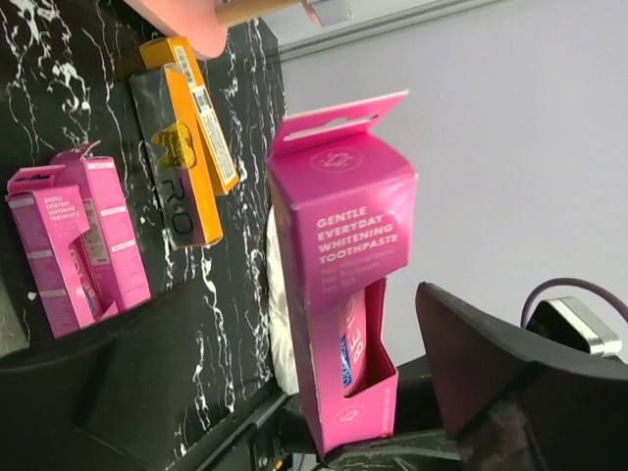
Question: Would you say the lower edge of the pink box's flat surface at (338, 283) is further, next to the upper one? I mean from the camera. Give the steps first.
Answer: Normal (right, down, forward): x=0.29, y=0.56, z=-0.78
Result: Yep.

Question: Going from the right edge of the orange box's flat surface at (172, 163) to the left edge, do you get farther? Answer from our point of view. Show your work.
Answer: Normal (right, down, forward): x=-0.30, y=0.22, z=-0.93
Result: Yep.

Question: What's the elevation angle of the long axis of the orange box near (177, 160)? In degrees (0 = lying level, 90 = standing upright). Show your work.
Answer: Ends: upper (155, 65); lower (197, 246)
Axis, lower to upper (right, down, forward): x=-0.18, y=-0.97, z=-0.15
Up: x=0.95, y=-0.13, z=-0.29
Result: 0 degrees.

